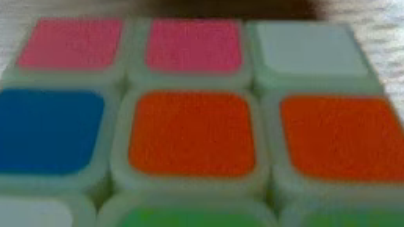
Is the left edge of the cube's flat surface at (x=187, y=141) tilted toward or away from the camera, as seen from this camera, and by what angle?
2 deg toward

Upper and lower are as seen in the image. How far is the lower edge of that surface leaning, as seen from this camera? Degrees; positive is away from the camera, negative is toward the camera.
-42

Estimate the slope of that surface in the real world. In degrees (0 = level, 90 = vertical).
89 deg

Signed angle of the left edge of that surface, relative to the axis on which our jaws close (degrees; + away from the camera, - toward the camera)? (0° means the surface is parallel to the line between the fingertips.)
0

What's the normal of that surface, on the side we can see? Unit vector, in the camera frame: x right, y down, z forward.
x=0.04, y=-0.71, z=-0.70

